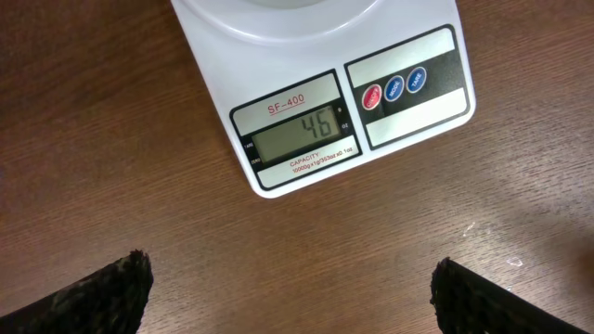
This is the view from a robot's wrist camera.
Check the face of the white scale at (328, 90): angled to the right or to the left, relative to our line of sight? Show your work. Normal (right, down, forward): x=0.07, y=0.26, z=-0.96
Result: right
